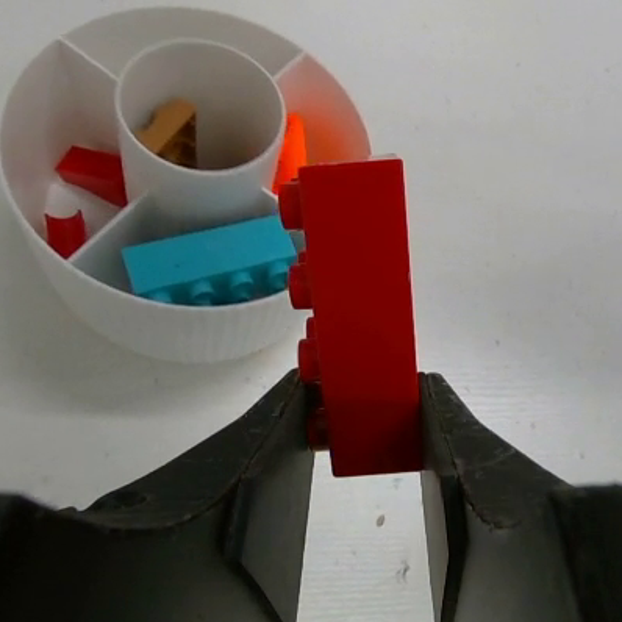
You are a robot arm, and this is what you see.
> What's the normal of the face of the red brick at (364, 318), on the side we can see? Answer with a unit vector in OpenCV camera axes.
x=-0.09, y=0.26, z=-0.96
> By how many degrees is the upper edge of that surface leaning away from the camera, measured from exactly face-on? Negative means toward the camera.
-16
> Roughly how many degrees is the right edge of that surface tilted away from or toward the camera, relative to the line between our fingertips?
Away by 2°.
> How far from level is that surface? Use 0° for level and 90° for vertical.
40°.
